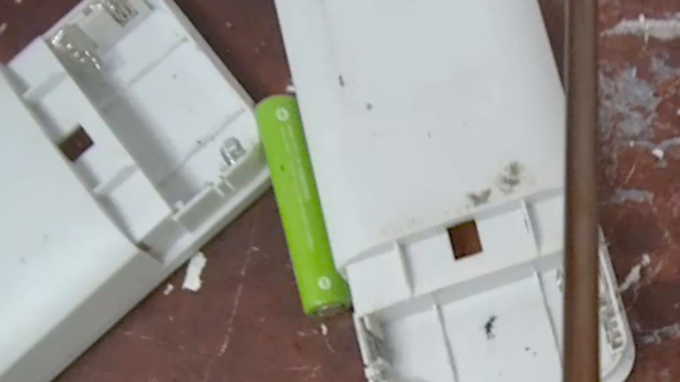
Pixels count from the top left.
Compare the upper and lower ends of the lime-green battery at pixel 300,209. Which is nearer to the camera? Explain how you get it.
Ends: upper 273,96; lower 326,313
Axis, lower to upper (right, down, forward): x=-0.20, y=-0.89, z=0.41
Result: Lower.

